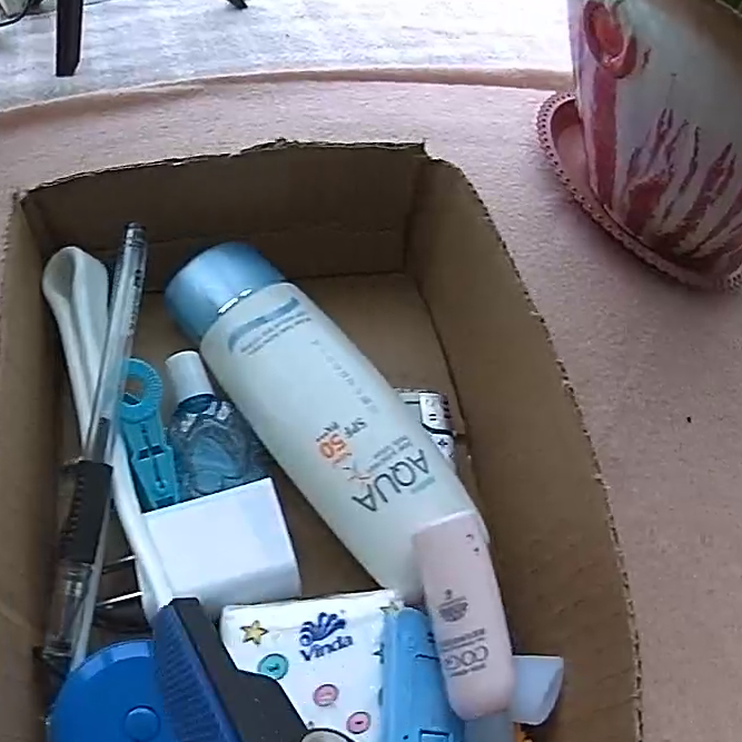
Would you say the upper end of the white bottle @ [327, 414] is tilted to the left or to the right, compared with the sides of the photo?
To the left
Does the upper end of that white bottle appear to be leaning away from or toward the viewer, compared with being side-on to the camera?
Away from the viewer
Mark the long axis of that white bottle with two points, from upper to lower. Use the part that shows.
[192, 258] and [447, 578]
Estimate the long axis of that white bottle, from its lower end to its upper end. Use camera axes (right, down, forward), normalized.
(-0.63, -0.69, 0.36)
